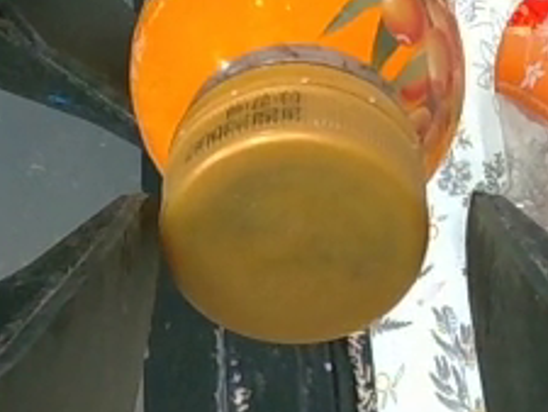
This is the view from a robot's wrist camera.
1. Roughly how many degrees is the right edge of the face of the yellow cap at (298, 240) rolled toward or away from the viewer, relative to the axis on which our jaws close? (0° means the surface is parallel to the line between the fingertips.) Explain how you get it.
Normal (right, down, forward): x=-0.05, y=0.54, z=-0.84
Line between the fingertips: x=1.00, y=0.01, z=-0.05
Result: 0 degrees.
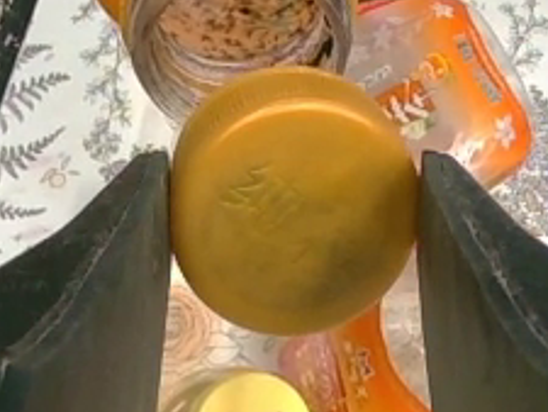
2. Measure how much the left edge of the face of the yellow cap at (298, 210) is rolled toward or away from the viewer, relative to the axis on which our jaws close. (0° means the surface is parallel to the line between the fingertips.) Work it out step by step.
Normal (right, down, forward): x=0.14, y=0.38, z=-0.92
Line between the fingertips: x=1.00, y=0.01, z=-0.04
Result: 10 degrees toward.
